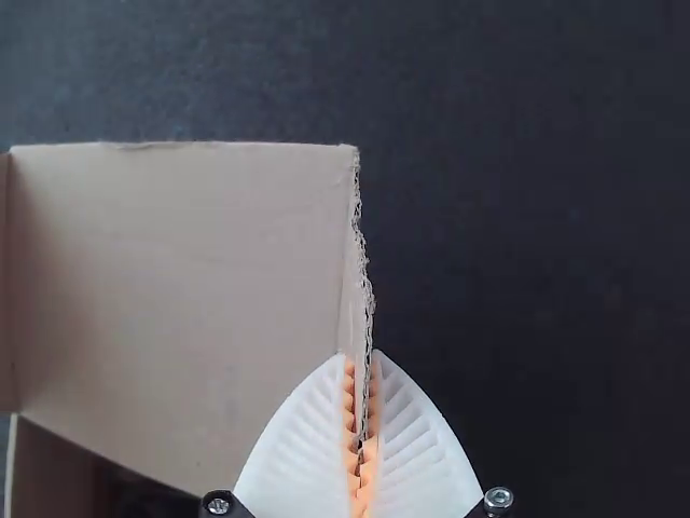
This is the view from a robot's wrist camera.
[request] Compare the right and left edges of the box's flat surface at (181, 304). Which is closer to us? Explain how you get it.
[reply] Normal (right, down, forward): (-0.31, 0.02, -0.95)
Result: Right.
